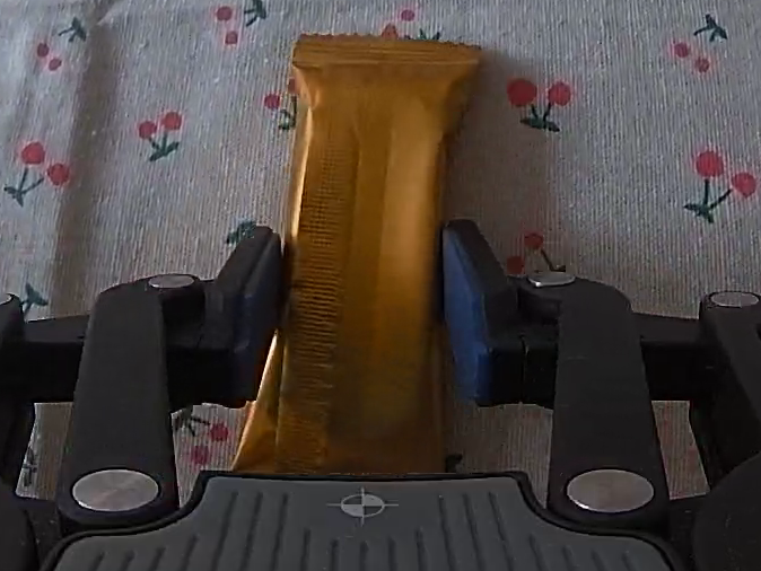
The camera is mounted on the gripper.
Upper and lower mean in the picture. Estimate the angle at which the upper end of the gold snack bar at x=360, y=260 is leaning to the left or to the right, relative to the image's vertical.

right by 4 degrees

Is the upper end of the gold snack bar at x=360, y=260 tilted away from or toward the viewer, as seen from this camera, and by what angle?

away by 15 degrees

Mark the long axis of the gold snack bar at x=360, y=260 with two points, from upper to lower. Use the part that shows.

x=377, y=35 and x=343, y=483

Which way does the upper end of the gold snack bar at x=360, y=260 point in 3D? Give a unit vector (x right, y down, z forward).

[0.06, -0.98, 0.21]

